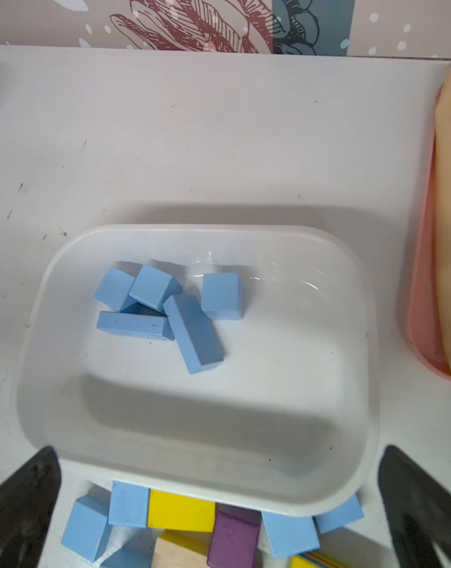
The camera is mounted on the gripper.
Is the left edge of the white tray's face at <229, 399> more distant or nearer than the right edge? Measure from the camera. More distant
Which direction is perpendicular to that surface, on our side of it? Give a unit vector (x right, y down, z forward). x=-0.18, y=-0.32, z=-0.93
